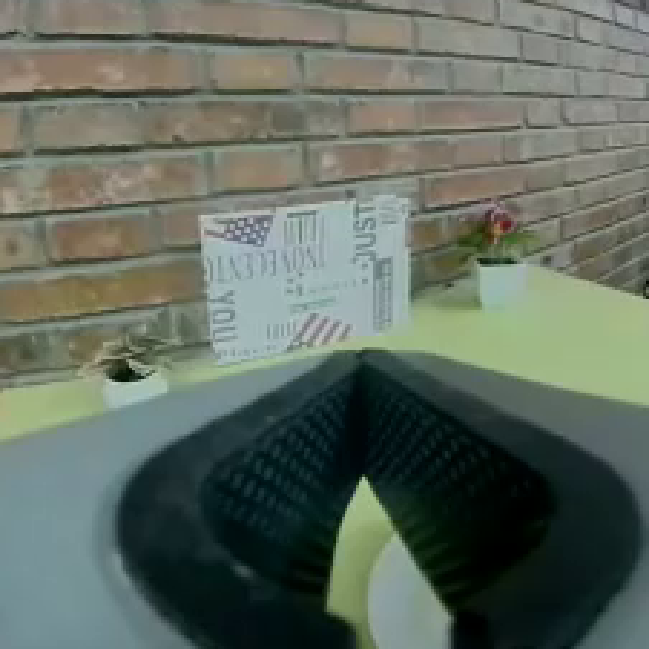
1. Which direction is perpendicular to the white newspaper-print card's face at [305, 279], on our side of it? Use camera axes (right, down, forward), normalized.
x=0.37, y=0.41, z=-0.84
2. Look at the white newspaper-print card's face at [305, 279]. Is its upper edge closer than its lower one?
yes
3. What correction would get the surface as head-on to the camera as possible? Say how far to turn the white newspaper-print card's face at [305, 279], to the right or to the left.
turn it 20° to the left
